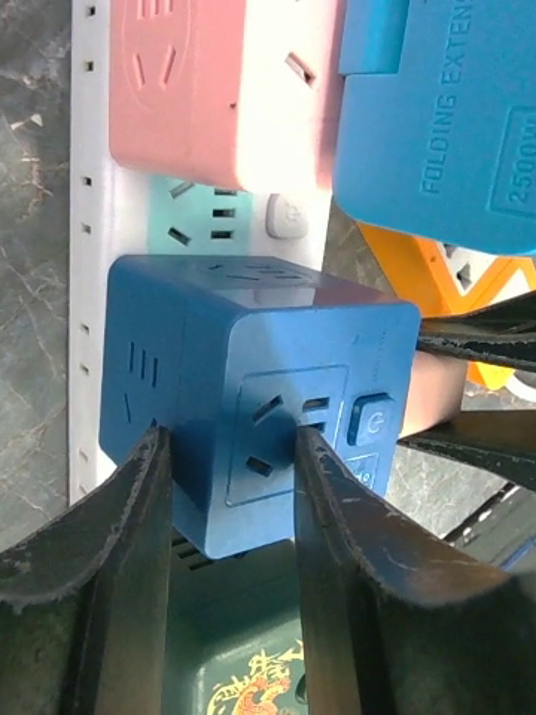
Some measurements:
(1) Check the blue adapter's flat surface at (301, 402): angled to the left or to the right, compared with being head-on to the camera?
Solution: right
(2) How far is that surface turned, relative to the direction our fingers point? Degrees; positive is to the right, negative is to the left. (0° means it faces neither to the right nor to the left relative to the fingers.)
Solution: 36
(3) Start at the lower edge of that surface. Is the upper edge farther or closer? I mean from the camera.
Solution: closer
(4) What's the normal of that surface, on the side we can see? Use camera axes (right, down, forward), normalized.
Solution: x=0.56, y=0.28, z=-0.78
